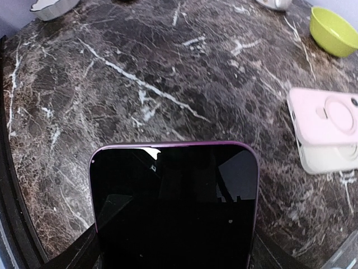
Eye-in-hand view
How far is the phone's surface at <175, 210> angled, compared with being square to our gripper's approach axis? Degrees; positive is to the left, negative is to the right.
1
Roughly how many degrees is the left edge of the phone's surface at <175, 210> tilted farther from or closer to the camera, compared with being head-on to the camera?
1 deg farther
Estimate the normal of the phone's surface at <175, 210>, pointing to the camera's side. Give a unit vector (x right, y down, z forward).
[0.00, 0.02, -1.00]
